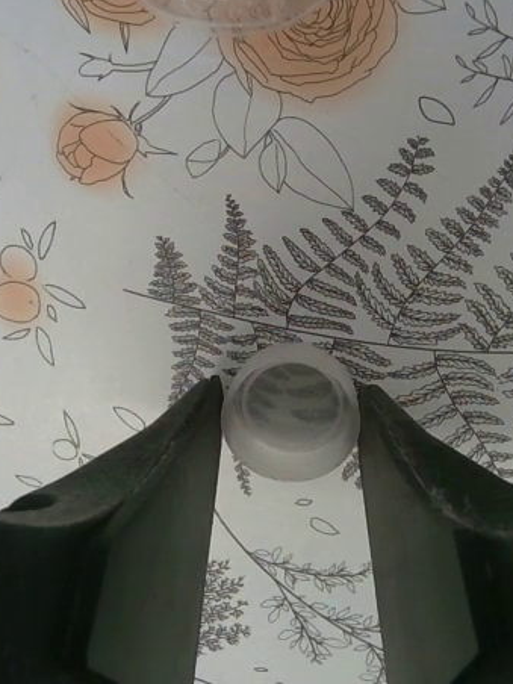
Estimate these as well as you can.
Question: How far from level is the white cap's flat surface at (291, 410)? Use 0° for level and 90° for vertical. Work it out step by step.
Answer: Normal (right, down, forward): (-0.10, 0.04, -0.99)
Up: (-0.12, 0.32, -0.94)
Result: 16 degrees

